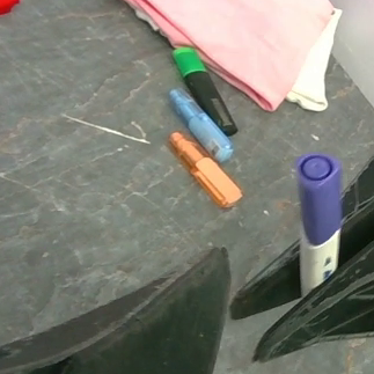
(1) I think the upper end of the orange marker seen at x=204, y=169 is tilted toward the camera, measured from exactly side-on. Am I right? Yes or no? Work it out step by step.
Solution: Ends: upper x=171, y=133; lower x=235, y=203
Axis, lower to upper (right, down, forward): x=-0.63, y=-0.72, z=0.30
Result: No
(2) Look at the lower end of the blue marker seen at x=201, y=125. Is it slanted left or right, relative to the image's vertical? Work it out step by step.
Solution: Ends: lower x=229, y=159; upper x=172, y=89
Result: Right
